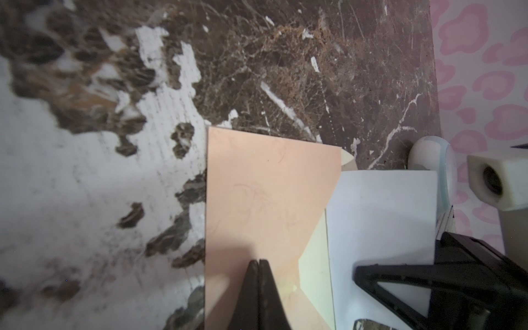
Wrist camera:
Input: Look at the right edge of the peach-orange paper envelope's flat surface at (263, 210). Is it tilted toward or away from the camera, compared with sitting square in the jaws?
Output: away
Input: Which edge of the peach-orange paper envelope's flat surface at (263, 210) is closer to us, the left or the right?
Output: left
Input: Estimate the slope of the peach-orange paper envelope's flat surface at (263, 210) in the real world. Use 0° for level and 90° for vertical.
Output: 1 deg
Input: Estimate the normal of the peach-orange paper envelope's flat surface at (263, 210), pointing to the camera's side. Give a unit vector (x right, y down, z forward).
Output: (0.62, -0.04, -0.79)
